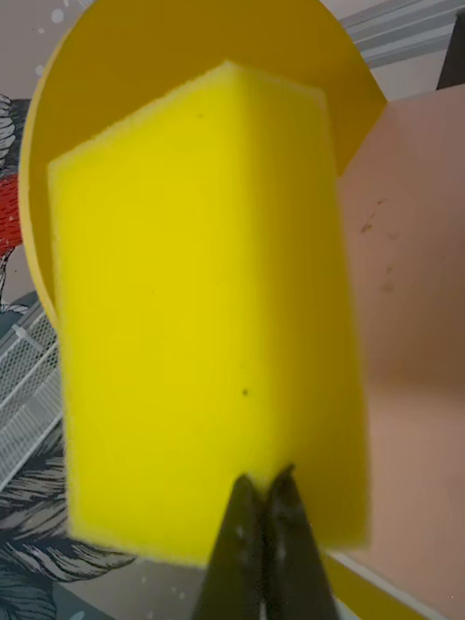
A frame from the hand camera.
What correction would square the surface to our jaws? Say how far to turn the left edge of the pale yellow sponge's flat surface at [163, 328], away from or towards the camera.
turn it towards the camera by 40 deg
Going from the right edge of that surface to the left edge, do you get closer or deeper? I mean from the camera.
deeper
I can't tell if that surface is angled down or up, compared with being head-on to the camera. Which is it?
down
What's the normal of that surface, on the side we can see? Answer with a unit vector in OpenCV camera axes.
x=-0.68, y=0.12, z=-0.72
